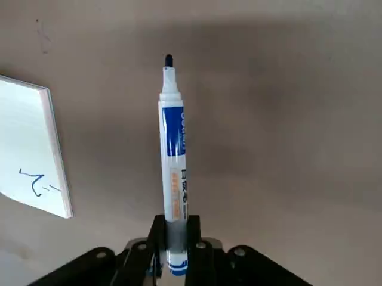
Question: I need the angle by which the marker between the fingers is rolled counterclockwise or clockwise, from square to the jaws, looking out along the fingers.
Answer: 1° counterclockwise

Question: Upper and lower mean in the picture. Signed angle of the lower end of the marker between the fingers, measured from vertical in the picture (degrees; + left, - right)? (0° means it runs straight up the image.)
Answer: -2

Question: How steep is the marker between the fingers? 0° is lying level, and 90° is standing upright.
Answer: 17°

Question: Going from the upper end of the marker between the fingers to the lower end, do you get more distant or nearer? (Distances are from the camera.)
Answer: more distant

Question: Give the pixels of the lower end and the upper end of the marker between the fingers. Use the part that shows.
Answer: column 178, row 275 and column 170, row 54

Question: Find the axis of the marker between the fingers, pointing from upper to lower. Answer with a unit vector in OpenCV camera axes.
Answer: (0.02, 0.98, 0.17)

